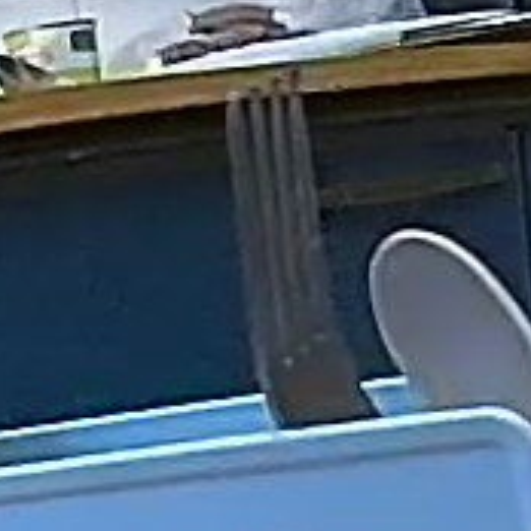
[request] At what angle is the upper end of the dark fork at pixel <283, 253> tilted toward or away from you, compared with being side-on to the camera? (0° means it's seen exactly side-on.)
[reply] 8 degrees toward
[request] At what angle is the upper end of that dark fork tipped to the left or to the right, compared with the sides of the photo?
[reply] 8 degrees left
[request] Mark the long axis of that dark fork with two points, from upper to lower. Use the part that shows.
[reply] <258, 76> and <310, 429>
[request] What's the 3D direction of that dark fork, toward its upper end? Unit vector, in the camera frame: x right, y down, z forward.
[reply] [-0.16, -0.98, -0.15]
